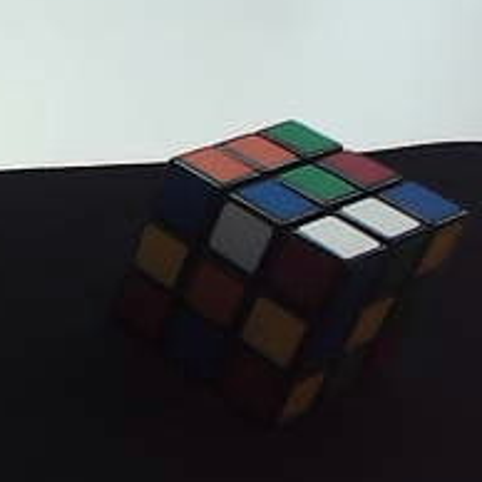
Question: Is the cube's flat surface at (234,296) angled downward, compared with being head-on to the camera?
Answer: Yep.

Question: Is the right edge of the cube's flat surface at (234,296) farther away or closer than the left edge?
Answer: Closer.

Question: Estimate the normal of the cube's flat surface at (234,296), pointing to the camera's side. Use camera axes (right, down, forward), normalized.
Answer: (-0.56, 0.25, -0.79)

